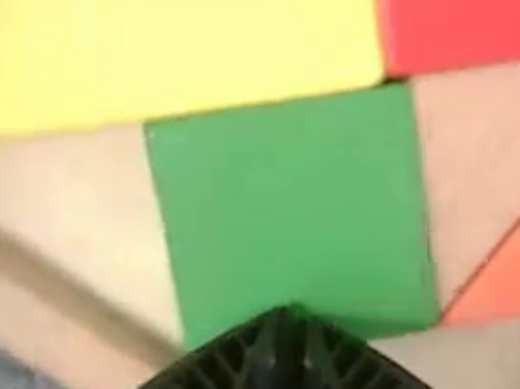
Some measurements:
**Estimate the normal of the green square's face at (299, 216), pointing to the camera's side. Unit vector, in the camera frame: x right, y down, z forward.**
x=-0.09, y=0.25, z=-0.96

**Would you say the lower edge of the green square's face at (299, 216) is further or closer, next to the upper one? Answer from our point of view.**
further

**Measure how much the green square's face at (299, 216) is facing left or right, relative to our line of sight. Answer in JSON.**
{"direction": "left", "degrees": 3}

